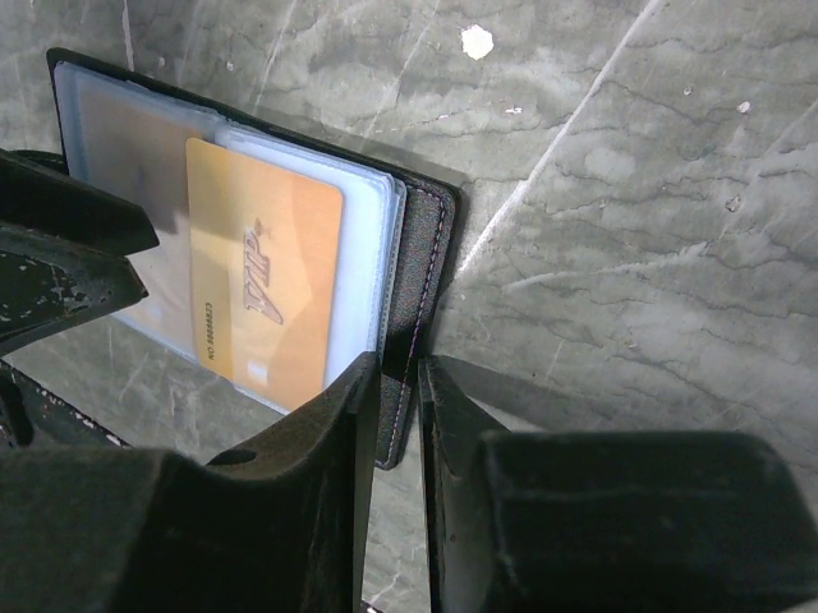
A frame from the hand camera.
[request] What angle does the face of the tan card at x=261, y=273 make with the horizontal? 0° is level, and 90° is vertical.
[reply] 1 degree
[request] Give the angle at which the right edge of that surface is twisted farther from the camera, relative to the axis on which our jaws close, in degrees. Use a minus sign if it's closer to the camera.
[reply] -28
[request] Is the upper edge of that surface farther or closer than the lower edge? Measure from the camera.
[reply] closer
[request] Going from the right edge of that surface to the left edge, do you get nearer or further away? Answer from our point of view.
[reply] further away
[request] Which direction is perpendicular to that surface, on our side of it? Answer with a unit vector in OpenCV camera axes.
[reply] x=-0.48, y=0.40, z=-0.78
